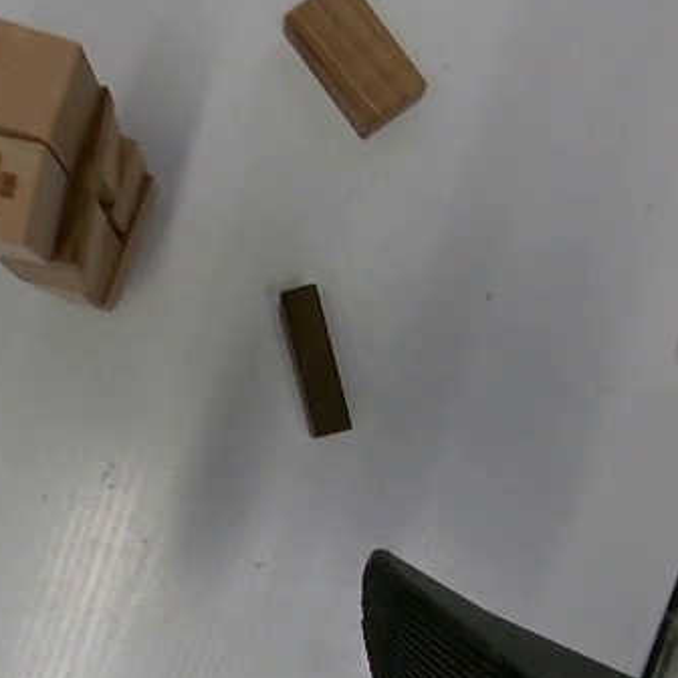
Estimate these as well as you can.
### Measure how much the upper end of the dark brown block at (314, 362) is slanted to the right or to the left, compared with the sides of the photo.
Left by 16°

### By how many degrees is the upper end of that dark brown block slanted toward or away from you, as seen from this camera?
Away by 5°

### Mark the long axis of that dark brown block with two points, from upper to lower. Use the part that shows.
(294, 289) and (334, 434)

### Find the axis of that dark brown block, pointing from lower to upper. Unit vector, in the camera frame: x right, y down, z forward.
x=-0.28, y=-0.95, z=0.11

